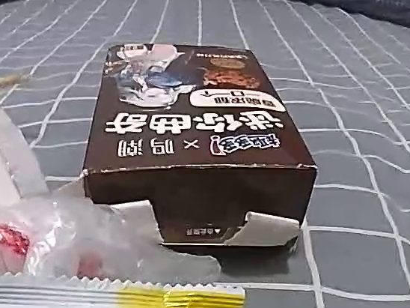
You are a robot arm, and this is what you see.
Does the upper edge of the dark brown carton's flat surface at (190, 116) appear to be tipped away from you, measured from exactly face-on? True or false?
true
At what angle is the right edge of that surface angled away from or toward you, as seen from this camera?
0 degrees
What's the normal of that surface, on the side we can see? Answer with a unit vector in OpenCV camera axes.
(0.03, -0.85, -0.53)
